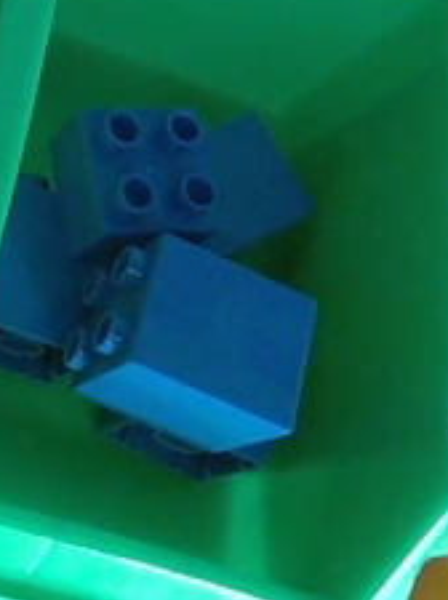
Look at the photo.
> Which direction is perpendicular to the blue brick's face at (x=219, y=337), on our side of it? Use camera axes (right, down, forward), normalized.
(0.50, -0.25, -0.83)
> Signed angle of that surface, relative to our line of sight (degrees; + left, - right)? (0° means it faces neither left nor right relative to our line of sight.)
-31
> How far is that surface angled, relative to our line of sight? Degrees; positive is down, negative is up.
-14
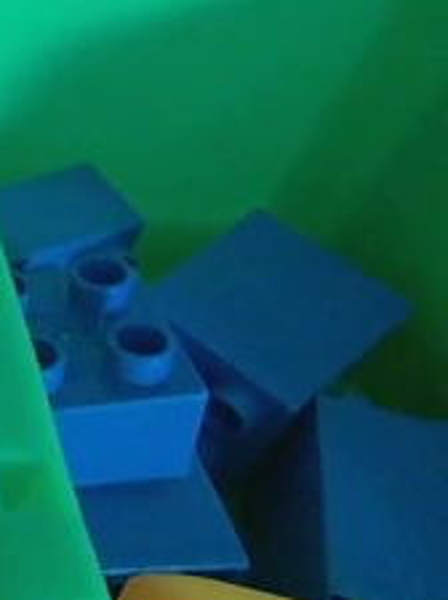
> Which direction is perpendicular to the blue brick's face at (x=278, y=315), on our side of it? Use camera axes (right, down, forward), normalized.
(0.35, -0.63, -0.70)
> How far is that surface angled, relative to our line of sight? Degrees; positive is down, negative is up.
-42
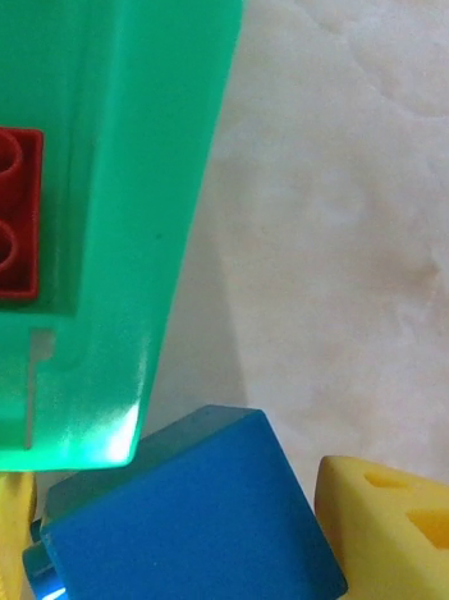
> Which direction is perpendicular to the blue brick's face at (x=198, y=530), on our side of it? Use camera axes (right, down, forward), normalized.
(0.27, -0.14, -0.95)
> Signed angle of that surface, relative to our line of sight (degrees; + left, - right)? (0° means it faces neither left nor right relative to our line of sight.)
-13
